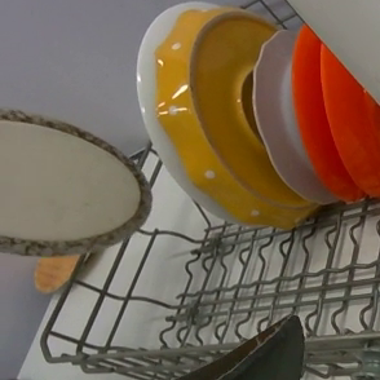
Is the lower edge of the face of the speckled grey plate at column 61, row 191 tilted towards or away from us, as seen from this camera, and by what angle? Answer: 22° towards us.
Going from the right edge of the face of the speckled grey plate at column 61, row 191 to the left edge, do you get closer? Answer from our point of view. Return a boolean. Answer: True
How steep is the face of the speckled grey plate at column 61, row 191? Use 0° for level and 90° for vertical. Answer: 80°.
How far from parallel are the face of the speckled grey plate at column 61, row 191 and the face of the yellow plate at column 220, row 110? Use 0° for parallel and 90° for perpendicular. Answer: 8°.
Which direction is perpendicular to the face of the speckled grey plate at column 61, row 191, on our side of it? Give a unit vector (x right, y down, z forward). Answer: [0.45, -0.36, -0.82]
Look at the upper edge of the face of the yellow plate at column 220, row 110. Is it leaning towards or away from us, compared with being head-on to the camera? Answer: Away from us.
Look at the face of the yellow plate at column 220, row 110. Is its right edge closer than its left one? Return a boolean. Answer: False
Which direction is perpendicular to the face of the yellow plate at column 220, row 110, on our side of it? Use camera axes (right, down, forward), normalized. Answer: [0.54, -0.26, -0.80]
